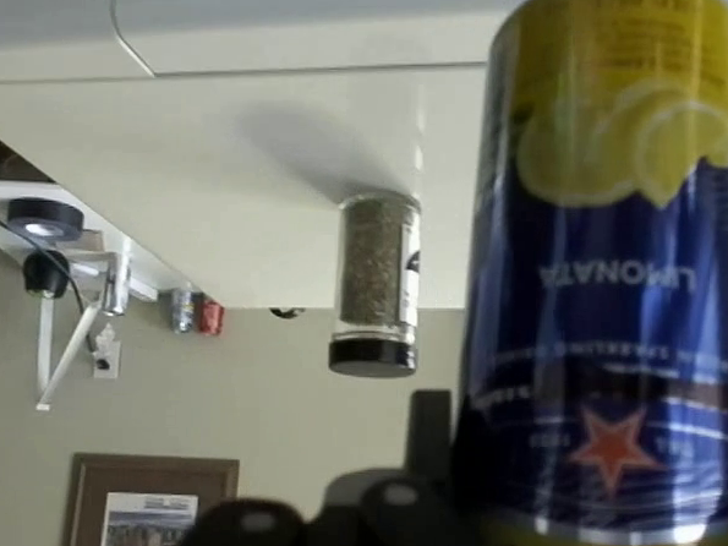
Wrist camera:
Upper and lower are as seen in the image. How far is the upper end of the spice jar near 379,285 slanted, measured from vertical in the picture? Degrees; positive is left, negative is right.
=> -4
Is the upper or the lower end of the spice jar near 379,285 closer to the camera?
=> the lower end
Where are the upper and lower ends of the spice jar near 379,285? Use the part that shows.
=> 386,192 and 371,377
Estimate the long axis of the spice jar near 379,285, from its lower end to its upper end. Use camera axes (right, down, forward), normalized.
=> (0.08, -0.97, 0.24)
